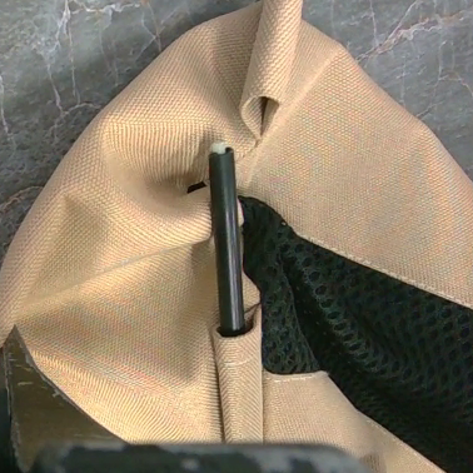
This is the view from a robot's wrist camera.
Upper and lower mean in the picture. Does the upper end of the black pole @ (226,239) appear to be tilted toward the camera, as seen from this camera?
Yes.
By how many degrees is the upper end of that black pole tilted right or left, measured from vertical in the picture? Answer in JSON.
{"direction": "left", "degrees": 4}
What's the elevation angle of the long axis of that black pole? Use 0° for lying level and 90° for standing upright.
14 deg.
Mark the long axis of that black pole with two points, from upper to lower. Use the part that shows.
(220,142) and (233,335)
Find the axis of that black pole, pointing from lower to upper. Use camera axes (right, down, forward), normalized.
(-0.07, -0.98, -0.17)
